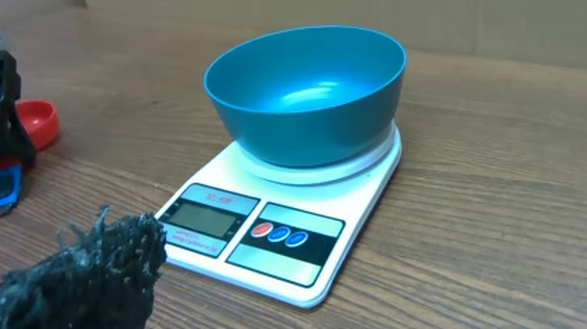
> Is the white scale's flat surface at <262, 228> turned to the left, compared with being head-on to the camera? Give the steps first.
Normal (right, down, forward): (-0.19, -0.74, -0.65)
Result: yes
